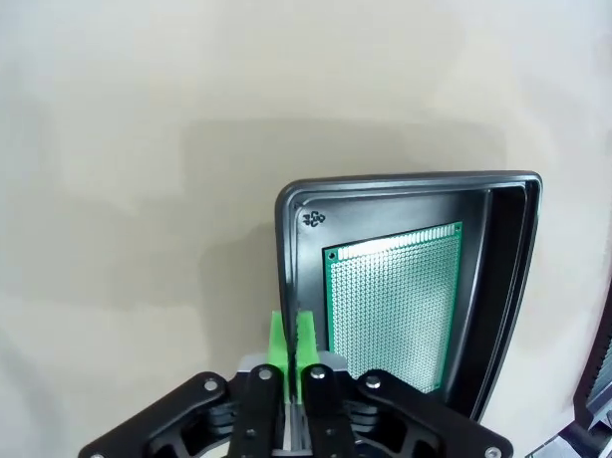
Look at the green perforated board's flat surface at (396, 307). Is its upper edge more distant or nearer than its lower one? nearer
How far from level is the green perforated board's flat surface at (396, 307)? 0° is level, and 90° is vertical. 1 degree
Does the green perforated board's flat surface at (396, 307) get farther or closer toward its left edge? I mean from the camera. closer
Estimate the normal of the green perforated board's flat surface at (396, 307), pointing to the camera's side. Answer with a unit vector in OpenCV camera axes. [0.27, 0.29, -0.92]
